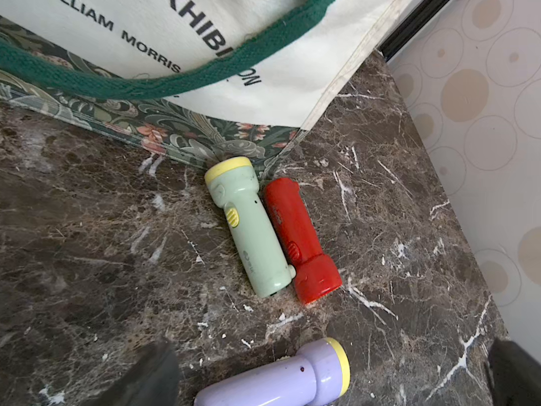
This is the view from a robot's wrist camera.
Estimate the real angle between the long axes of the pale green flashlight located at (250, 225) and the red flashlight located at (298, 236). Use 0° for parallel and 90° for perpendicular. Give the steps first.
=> Ends: upper (225, 160); lower (275, 292)
Axis, lower to upper (right, down, forward): (-0.39, -0.91, 0.14)
Other ends: upper (277, 179); lower (321, 297)
Other axis, lower to upper: (-0.34, -0.87, 0.36)
Result: 13°
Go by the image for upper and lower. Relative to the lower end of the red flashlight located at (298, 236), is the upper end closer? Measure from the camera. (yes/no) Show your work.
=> Ends: upper (277, 179); lower (321, 297)
Axis, lower to upper (right, down, forward): (-0.34, -0.87, 0.36)
Result: No
